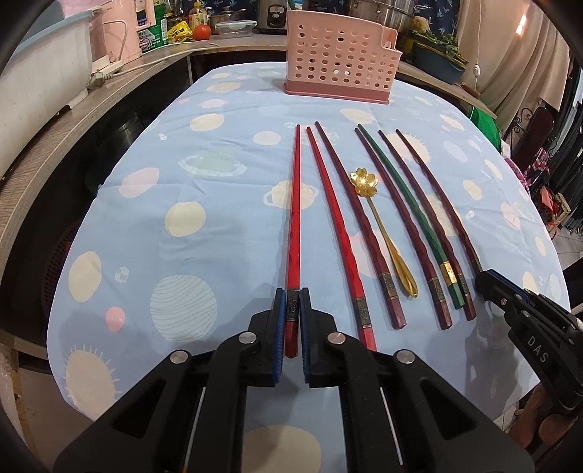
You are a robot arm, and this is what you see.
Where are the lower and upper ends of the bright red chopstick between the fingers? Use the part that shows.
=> (x=290, y=357) and (x=297, y=124)
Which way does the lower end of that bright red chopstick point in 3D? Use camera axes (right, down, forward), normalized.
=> x=-0.03, y=0.81, z=-0.58
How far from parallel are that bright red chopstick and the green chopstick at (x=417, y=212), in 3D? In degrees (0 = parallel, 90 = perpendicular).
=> 13°
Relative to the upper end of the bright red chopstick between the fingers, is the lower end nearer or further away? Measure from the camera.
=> Nearer
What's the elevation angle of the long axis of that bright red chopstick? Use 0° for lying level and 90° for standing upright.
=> 3°
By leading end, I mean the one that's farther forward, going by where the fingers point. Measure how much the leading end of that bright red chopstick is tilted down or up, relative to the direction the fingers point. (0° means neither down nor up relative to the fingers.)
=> Up by 39°
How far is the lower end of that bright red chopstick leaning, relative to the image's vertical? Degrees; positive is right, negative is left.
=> -2
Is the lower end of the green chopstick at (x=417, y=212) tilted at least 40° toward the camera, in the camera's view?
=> No
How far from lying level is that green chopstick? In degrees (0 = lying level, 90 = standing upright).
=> 0°
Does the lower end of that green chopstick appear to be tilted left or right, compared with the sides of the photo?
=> Right
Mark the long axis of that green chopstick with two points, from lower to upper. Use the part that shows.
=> (x=461, y=307) and (x=358, y=124)
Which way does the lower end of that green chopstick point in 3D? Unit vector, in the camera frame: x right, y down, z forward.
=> x=0.18, y=0.83, z=-0.53
